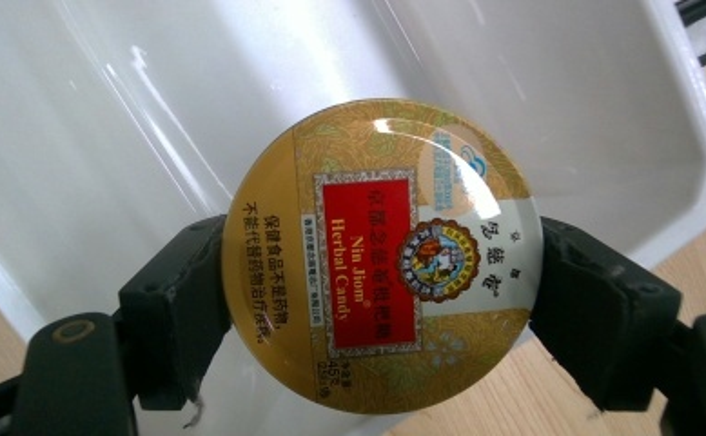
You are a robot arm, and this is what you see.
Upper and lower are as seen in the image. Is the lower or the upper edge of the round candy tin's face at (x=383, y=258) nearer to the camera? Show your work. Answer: Normal (right, down, forward): [0.06, 0.17, -0.98]
Result: upper
